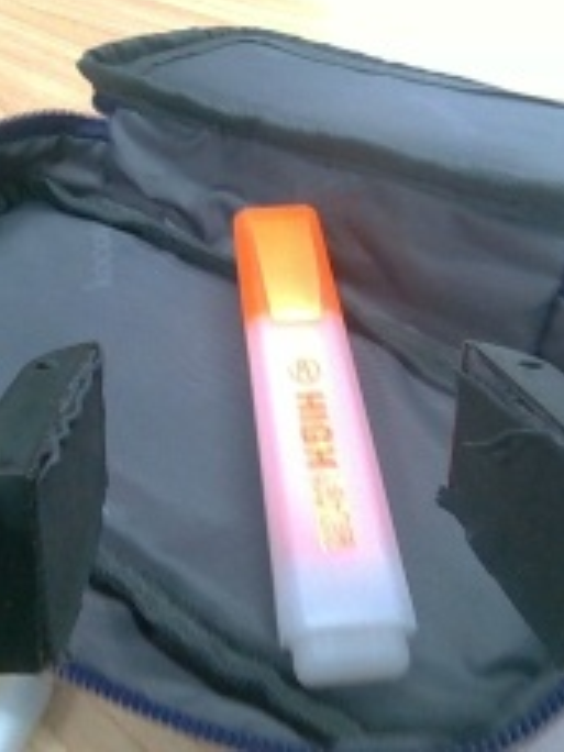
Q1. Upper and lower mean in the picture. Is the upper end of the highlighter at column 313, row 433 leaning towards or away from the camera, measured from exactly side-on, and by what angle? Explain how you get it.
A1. Ends: upper column 276, row 203; lower column 353, row 683
Axis, lower to upper (right, down, forward): [-0.11, -0.81, 0.57]
Result: 34 degrees away from the camera

